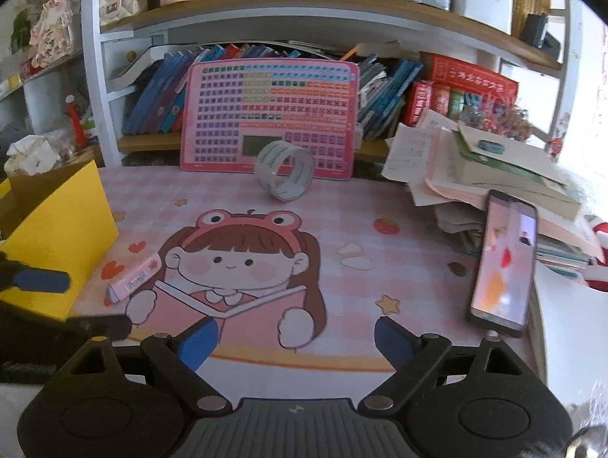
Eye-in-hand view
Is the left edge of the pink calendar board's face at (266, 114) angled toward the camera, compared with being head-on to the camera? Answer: Nope.
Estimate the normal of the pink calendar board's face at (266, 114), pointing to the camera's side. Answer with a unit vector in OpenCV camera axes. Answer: x=-0.07, y=0.21, z=-0.98
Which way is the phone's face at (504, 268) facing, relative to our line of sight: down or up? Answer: Up.
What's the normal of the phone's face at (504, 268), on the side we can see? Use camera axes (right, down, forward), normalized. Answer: x=-0.22, y=-0.41, z=-0.88
